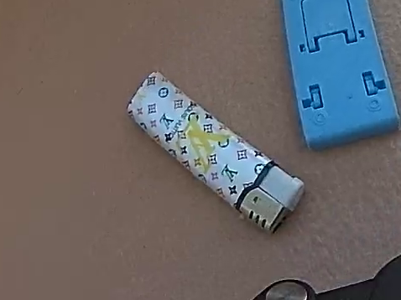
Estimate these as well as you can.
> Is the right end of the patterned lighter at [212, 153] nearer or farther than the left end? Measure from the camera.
nearer
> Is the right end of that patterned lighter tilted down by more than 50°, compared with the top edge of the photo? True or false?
false
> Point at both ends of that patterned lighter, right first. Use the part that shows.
[292, 213] and [137, 87]
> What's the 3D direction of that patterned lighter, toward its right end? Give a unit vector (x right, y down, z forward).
(0.70, 0.53, -0.47)
